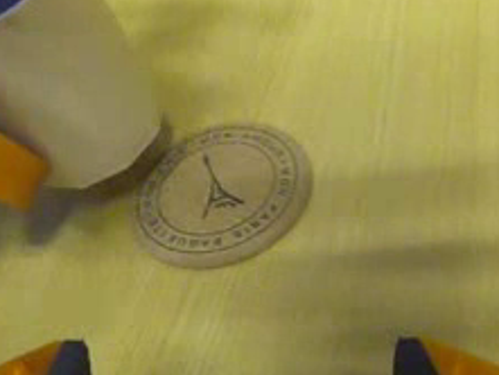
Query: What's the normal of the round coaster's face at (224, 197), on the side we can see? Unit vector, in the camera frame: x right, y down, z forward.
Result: [-0.31, -0.57, -0.77]
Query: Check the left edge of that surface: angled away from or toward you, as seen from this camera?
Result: Away
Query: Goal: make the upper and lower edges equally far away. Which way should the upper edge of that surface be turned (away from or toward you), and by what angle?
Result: Turn it 36 deg toward me
